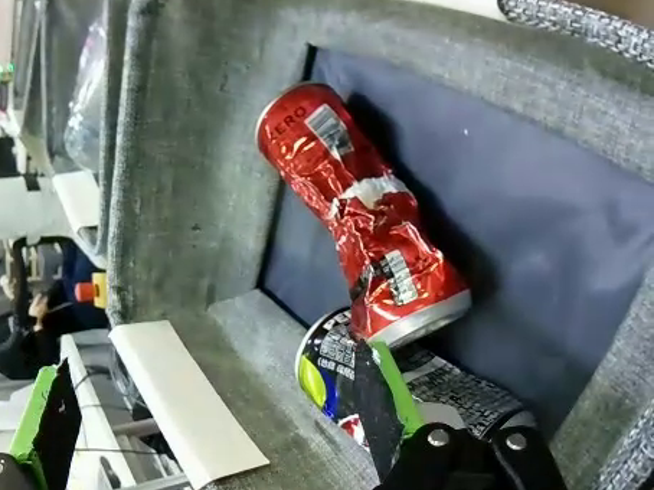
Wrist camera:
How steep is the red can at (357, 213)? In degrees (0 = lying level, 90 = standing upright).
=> 3 degrees
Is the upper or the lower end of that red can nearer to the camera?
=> the lower end
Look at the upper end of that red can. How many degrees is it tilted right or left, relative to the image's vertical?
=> left by 32 degrees
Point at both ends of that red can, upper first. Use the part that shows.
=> (280, 95) and (428, 334)
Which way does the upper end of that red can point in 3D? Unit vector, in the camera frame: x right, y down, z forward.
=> (-0.45, -0.80, 0.39)
